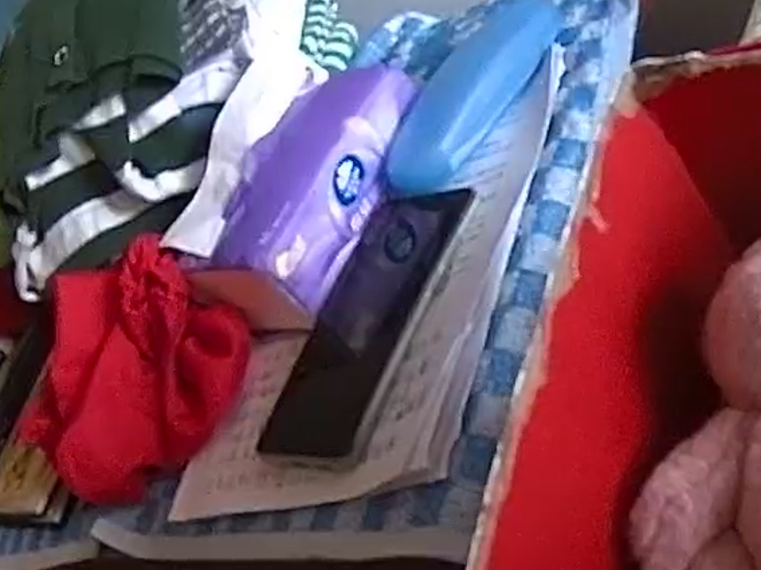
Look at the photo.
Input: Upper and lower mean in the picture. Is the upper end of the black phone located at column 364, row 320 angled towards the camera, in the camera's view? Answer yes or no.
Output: no
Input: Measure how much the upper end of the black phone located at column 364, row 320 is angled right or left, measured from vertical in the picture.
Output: 26° right
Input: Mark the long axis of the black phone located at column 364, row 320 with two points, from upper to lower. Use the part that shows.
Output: column 440, row 172 and column 296, row 471
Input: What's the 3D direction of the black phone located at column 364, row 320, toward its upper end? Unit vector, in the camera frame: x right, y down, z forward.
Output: (0.39, -0.77, 0.50)
